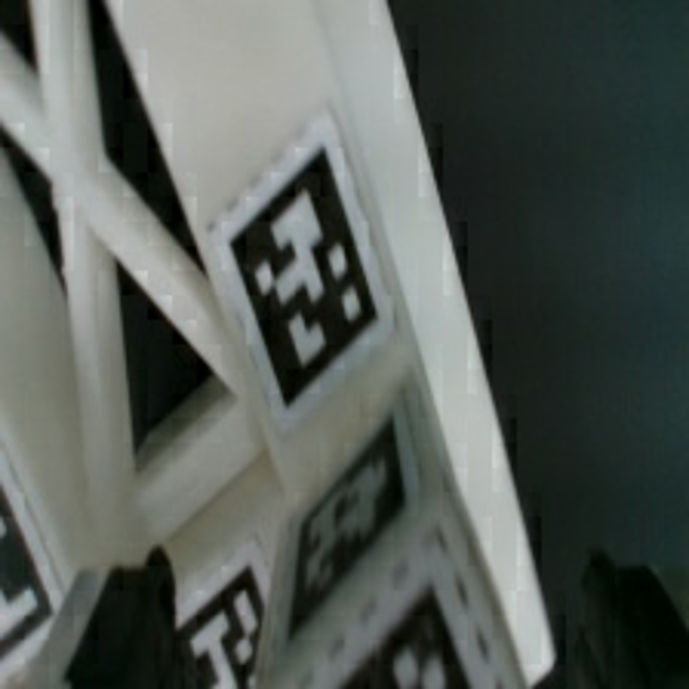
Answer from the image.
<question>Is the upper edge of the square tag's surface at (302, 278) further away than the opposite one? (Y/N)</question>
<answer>N</answer>
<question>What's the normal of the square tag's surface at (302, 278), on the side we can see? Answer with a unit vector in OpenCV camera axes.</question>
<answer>(0.03, 0.23, -0.97)</answer>
